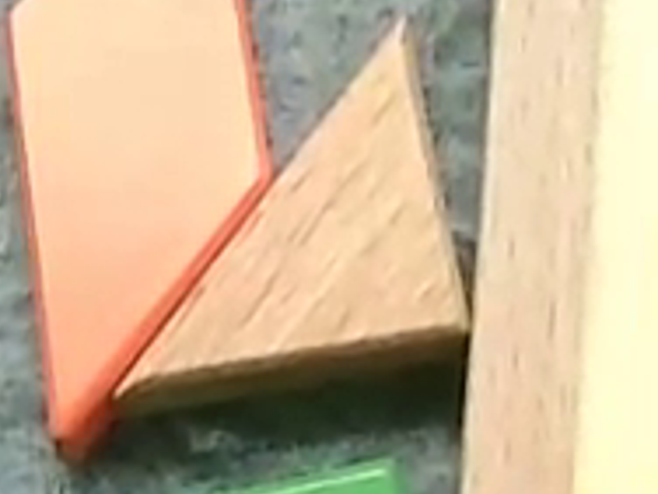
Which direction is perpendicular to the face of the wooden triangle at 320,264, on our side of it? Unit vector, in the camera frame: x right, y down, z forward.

[-0.03, -0.44, -0.90]

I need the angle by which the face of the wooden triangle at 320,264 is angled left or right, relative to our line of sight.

2° left

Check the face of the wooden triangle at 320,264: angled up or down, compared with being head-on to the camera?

Up

